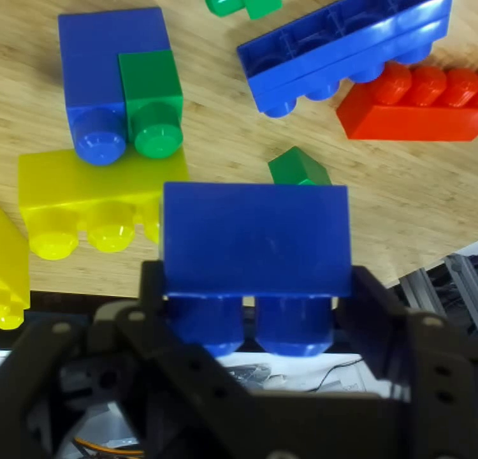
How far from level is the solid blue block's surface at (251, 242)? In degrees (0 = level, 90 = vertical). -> 79 degrees
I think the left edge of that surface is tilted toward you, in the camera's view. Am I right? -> yes
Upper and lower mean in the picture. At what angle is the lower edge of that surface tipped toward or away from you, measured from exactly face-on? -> toward me by 17 degrees
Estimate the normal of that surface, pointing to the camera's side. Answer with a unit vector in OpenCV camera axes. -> x=0.17, y=-0.32, z=-0.93
